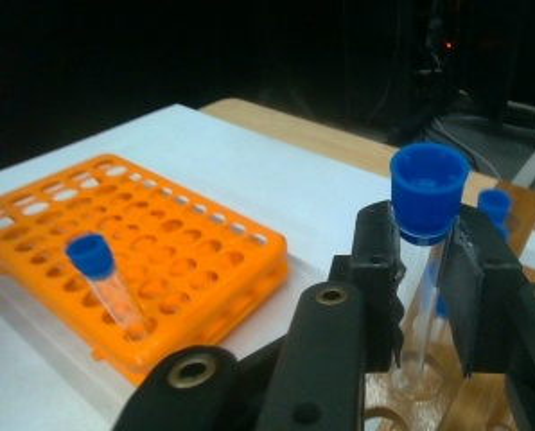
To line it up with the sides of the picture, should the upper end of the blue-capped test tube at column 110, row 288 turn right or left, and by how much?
turn it 31 degrees right
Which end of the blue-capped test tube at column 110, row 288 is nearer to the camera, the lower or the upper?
the upper end
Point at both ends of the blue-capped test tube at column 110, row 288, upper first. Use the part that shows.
column 80, row 237 and column 140, row 338
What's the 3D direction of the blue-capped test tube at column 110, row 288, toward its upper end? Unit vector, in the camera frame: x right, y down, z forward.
x=-0.08, y=-0.73, z=-0.68
